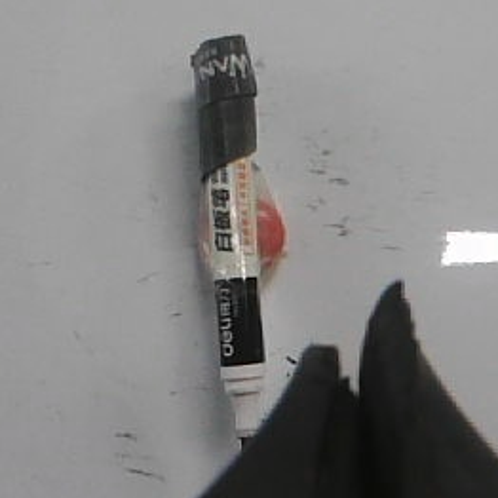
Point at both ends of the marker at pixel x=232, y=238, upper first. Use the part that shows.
x=218, y=37 and x=245, y=443

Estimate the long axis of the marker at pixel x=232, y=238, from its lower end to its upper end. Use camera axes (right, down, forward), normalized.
[-0.07, -1.00, 0.04]

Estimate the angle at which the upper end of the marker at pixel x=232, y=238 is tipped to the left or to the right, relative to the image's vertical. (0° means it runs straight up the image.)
Left by 4 degrees.

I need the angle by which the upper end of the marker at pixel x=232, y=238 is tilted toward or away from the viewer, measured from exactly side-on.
Away by 3 degrees.

